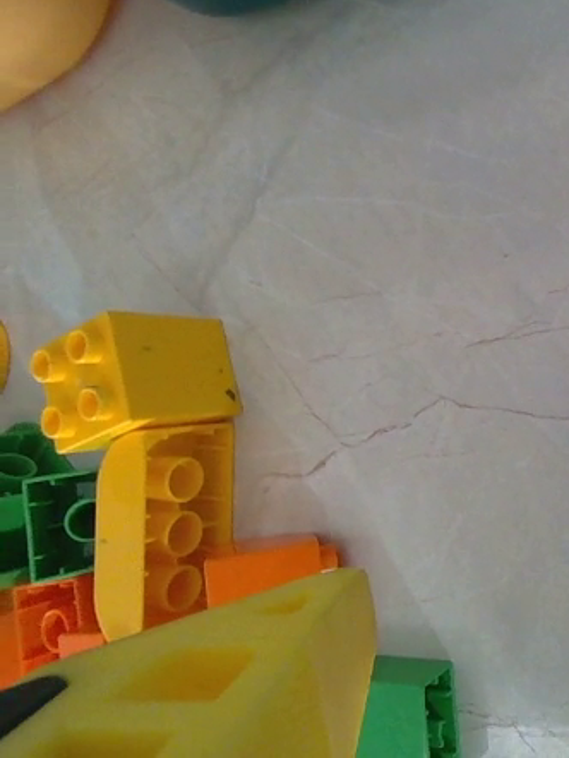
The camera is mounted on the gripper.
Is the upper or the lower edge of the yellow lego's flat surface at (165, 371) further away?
The upper edge.
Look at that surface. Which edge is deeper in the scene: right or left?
The right edge.
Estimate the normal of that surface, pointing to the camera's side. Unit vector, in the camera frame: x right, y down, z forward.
x=0.68, y=-0.32, z=-0.66
